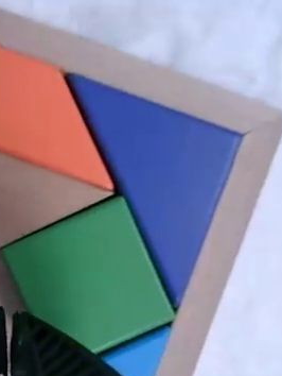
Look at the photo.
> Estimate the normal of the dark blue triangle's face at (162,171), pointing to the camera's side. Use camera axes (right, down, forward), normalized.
x=0.25, y=-0.09, z=-0.96
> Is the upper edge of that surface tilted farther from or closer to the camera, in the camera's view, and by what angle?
7 deg farther from the camera
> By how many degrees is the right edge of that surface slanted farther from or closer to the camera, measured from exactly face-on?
17 deg farther from the camera
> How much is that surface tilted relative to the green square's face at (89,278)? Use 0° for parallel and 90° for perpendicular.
3 deg
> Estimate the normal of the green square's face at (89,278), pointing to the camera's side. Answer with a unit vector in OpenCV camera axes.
x=0.21, y=-0.08, z=-0.97
